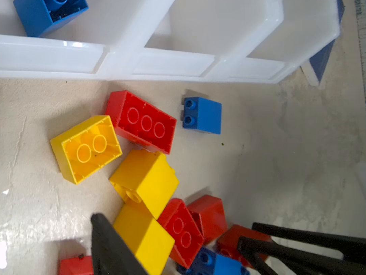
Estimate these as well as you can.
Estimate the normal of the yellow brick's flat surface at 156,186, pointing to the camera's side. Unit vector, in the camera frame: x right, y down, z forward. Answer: x=0.82, y=0.03, z=-0.58
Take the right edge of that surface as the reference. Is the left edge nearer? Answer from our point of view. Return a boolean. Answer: True
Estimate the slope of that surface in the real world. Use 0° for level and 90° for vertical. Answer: 1°.
